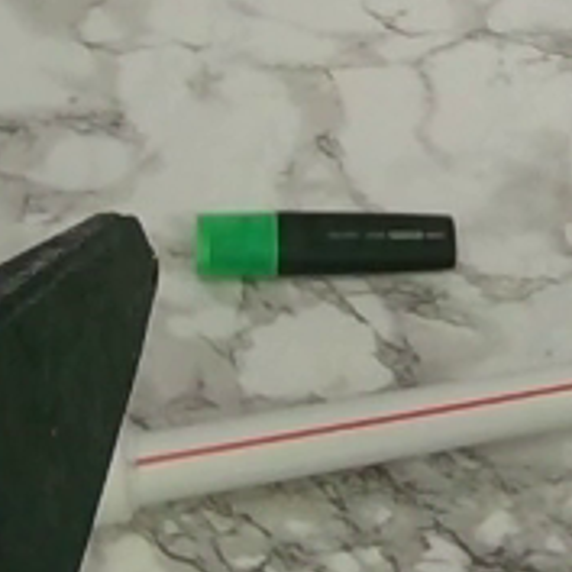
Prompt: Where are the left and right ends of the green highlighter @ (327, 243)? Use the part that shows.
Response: (196, 242) and (454, 243)

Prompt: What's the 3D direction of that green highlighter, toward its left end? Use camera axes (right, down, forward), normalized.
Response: (-1.00, -0.01, -0.08)

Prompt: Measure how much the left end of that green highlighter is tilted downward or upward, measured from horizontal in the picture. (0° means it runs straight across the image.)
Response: 0°

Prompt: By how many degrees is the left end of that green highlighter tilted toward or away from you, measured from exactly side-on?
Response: 7° toward me

